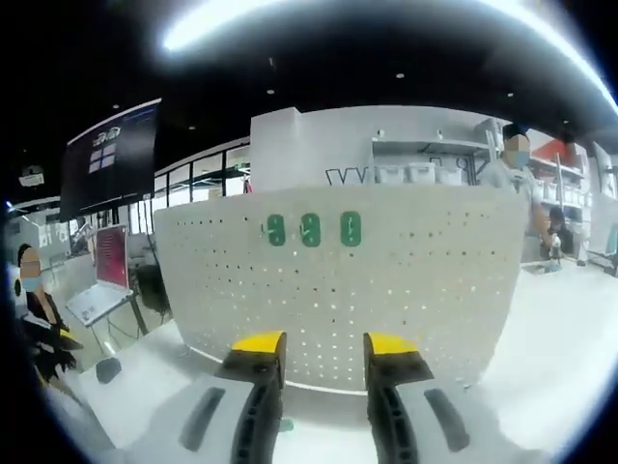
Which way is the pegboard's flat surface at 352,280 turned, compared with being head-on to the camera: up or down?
down

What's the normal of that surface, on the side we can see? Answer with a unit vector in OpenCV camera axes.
[-0.29, 0.14, -0.95]

